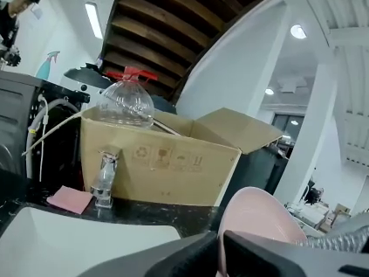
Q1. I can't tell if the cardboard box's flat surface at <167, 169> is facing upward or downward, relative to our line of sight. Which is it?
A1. downward

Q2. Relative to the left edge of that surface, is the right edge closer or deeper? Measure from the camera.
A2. deeper

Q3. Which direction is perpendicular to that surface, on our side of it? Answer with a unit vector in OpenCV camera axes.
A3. (0.23, 0.27, -0.93)

